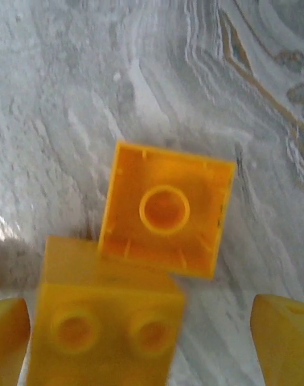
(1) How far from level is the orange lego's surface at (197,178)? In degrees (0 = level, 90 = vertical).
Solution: 9°
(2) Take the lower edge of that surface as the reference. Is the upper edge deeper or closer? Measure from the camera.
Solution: Closer
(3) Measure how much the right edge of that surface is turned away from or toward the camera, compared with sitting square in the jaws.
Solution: Toward by 4°
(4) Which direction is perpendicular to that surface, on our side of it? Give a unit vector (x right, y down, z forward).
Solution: x=-0.02, y=0.22, z=-0.98
